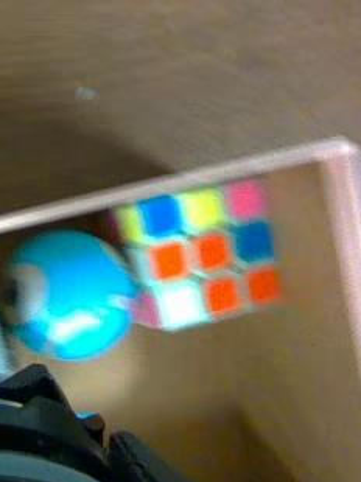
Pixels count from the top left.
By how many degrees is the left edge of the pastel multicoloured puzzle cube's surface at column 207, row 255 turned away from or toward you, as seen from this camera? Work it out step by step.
Normal (right, down, forward): (0.46, -0.03, -0.89)
Result: 30° toward me.
